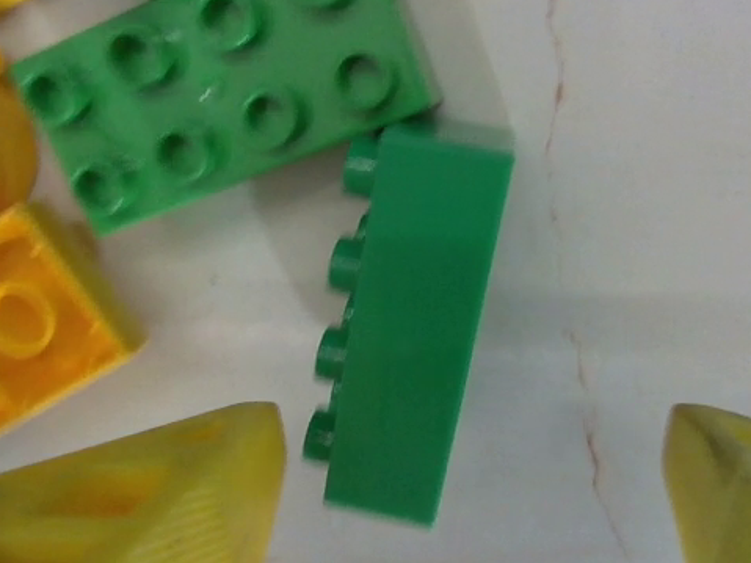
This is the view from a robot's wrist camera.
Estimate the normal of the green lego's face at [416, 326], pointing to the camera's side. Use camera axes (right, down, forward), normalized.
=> (-0.19, 0.34, -0.92)
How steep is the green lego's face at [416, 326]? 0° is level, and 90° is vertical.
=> 1°
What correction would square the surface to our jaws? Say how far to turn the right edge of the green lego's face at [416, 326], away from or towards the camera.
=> turn it 2° away from the camera
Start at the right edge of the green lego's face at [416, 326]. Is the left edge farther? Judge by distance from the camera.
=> yep
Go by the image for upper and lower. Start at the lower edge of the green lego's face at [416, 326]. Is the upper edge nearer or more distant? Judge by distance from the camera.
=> nearer
